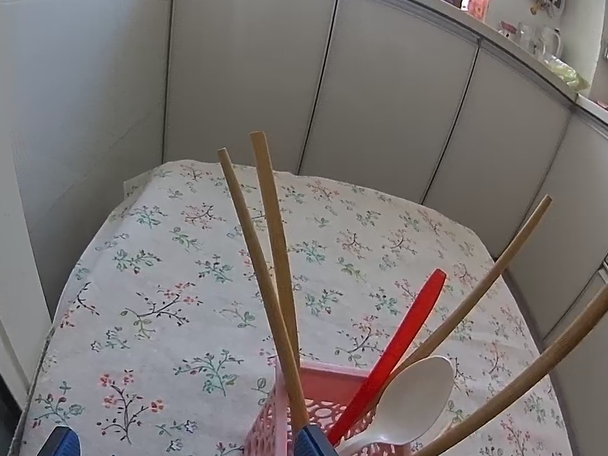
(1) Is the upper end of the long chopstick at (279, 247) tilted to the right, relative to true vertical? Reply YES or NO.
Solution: NO
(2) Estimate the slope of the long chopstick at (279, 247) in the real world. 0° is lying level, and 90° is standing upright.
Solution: 52°
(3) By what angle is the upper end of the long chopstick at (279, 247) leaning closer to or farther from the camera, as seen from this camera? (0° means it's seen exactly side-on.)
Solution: 7° closer
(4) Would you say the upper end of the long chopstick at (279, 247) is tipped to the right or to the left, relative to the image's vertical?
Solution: left
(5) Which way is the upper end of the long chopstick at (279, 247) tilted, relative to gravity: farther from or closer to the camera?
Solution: farther
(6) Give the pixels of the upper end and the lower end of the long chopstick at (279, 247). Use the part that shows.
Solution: (255, 131) and (295, 364)
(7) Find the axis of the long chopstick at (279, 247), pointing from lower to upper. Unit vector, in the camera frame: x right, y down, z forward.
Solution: [-0.15, -0.99, -0.07]
